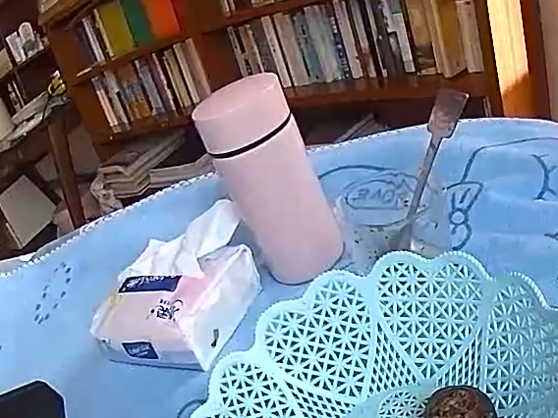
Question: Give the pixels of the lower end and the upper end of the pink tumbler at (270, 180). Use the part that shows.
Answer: (313, 277) and (230, 83)

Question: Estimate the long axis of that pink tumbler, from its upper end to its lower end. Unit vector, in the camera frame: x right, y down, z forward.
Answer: (0.37, 0.79, 0.48)

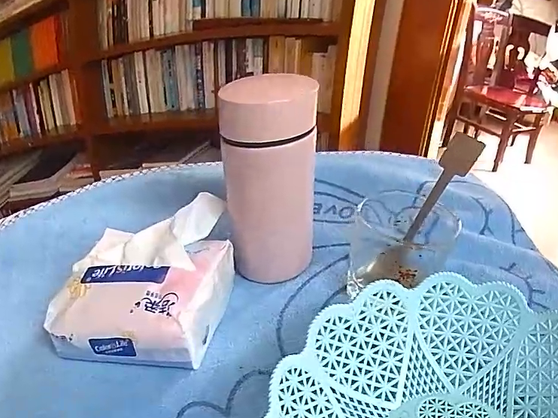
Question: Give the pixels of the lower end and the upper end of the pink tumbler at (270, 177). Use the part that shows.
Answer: (275, 282) and (270, 73)

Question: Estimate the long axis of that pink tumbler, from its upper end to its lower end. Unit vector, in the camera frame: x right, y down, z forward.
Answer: (0.05, 0.81, 0.58)

